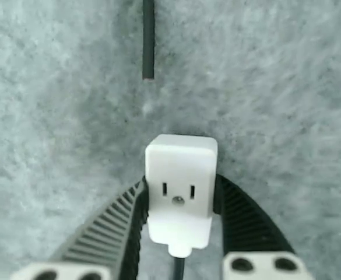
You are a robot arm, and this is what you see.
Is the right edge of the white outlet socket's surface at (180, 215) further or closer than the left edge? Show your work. Normal (right, down, forward): (-0.23, 0.33, -0.92)
Result: Closer
